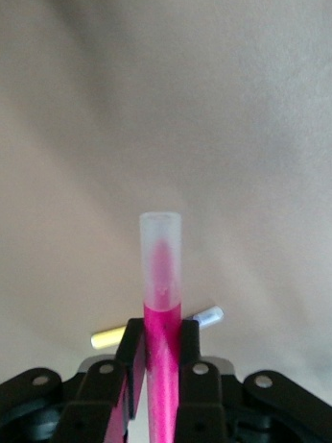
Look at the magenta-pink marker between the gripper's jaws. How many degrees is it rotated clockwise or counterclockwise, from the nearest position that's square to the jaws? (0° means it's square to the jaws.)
CW by 2°
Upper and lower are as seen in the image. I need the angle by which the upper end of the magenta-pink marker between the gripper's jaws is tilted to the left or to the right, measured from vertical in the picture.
0°
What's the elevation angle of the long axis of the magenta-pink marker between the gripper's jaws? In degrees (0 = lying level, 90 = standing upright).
34°
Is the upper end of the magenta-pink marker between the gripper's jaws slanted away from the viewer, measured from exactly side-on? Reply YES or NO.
NO
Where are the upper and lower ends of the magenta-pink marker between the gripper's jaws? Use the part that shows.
(163, 212) and (163, 442)
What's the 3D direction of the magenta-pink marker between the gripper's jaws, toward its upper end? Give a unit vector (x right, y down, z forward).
[0.00, -0.98, -0.21]
